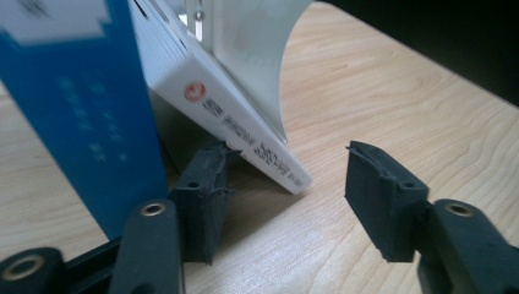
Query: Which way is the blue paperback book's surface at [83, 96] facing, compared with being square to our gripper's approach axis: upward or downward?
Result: down
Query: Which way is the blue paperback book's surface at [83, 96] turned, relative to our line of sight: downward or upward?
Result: down
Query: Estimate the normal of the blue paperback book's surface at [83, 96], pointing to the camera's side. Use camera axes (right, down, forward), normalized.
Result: [0.50, 0.66, -0.57]
